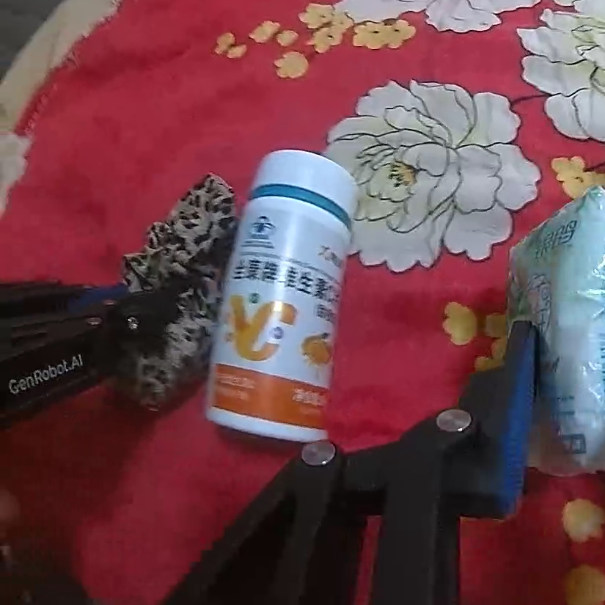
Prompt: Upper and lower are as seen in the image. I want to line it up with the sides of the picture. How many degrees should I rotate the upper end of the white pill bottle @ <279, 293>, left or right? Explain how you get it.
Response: Ends: upper <313, 152>; lower <265, 436>
Result: Turn it left by 10°.

